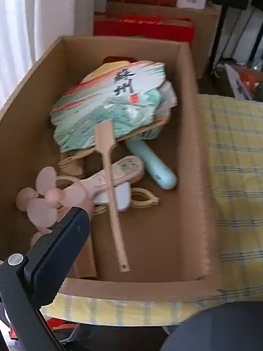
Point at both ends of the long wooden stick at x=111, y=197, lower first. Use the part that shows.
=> x=125, y=271 and x=103, y=121
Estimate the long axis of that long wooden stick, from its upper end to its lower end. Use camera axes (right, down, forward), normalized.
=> [0.16, 0.84, -0.53]
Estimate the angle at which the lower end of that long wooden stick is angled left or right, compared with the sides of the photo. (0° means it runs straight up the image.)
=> 8° right.
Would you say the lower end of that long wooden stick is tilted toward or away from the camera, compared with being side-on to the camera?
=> Toward.
